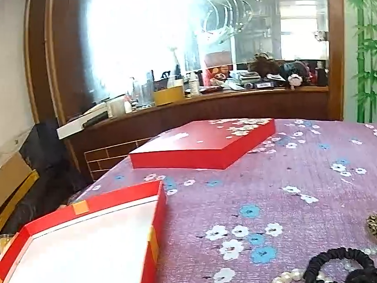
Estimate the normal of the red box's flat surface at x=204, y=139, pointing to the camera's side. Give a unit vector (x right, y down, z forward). x=-0.20, y=-0.95, z=-0.24
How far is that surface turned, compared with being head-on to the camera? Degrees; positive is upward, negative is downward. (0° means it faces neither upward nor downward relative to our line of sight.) 75
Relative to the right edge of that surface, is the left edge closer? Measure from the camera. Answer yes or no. no
